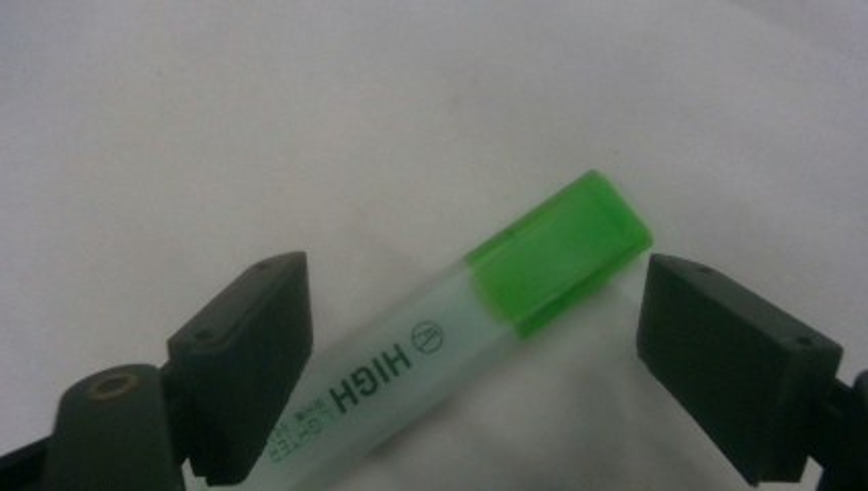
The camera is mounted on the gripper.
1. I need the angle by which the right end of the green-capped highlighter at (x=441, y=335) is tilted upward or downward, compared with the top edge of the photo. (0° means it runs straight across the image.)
upward by 37°
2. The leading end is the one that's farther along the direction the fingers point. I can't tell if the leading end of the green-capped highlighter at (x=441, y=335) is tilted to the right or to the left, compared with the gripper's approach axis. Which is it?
to the right
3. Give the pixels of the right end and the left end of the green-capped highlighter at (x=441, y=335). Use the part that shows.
(x=622, y=199) and (x=240, y=484)
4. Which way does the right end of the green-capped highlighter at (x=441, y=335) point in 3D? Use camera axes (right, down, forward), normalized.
x=0.81, y=-0.58, z=0.10
